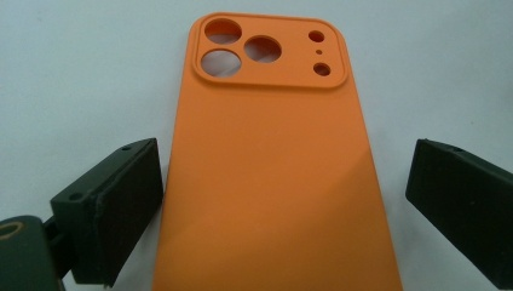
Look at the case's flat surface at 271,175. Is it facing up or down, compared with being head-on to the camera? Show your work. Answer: Normal (right, down, forward): (0.08, -0.43, -0.90)
Result: Up
